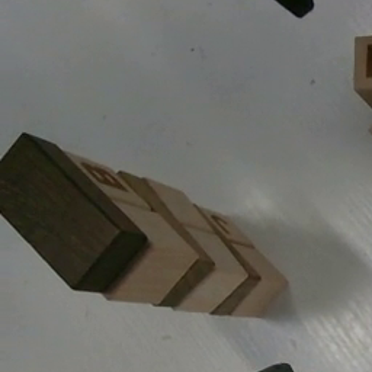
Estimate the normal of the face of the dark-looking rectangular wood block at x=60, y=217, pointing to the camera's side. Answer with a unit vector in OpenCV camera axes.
[-0.56, -0.24, -0.80]
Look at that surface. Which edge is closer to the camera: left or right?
the right edge
